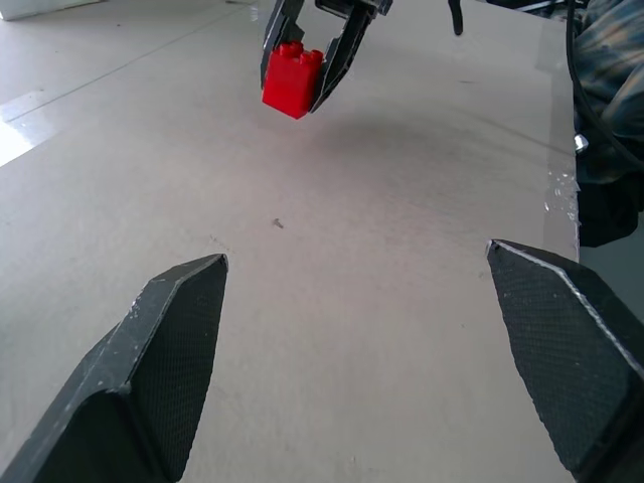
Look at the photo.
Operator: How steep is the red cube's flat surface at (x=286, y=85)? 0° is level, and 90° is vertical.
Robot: 76°
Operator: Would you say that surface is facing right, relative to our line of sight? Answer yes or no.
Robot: No
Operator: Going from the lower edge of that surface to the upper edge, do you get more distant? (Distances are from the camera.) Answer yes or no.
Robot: No
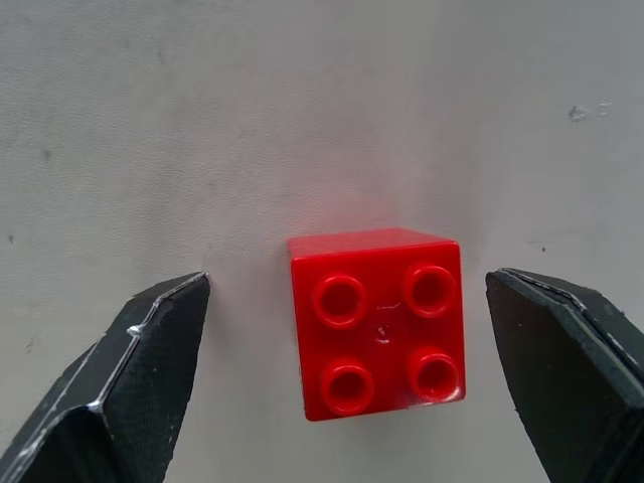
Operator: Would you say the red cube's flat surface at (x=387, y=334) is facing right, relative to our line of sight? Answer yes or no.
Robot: Yes
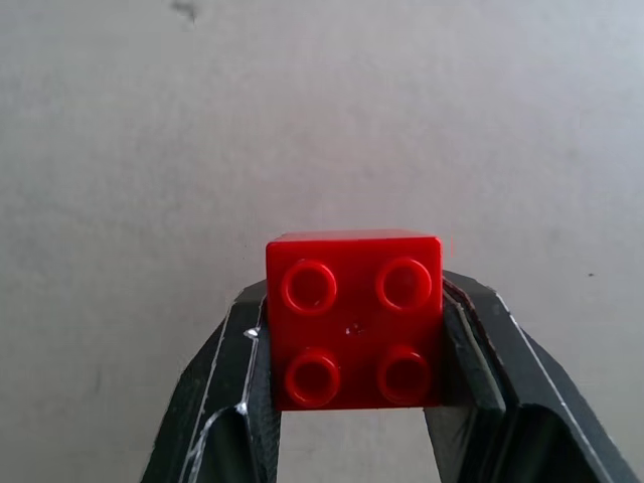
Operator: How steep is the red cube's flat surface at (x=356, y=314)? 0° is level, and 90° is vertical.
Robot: 8°
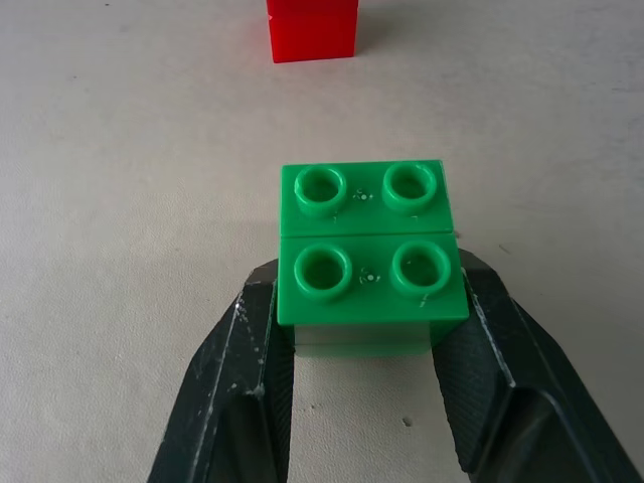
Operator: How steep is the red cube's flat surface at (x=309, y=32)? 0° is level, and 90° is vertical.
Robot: 61°
